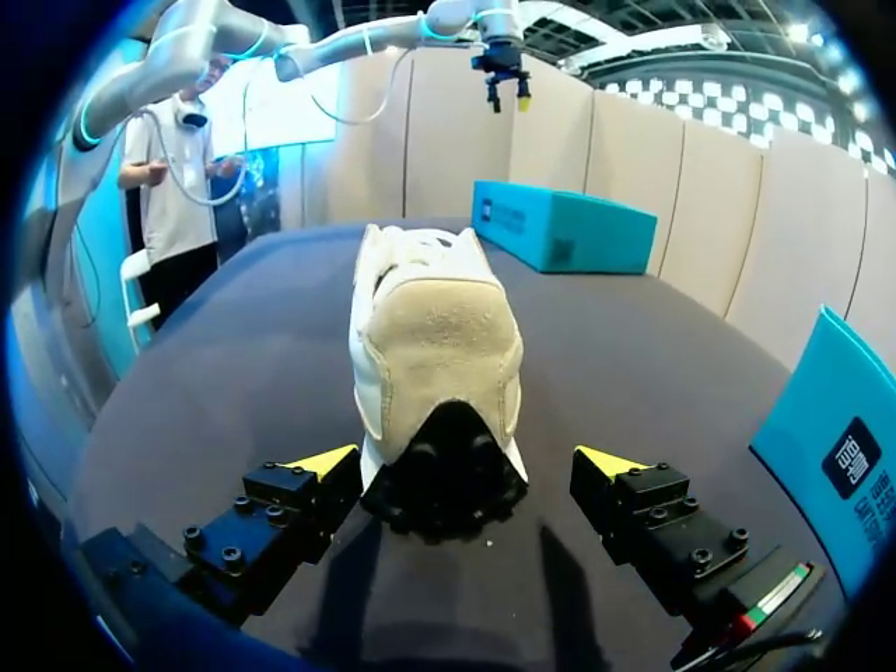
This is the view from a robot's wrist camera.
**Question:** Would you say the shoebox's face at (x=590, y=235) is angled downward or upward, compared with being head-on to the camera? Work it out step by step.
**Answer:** Normal (right, down, forward): [0.27, 0.51, -0.82]
Result: down

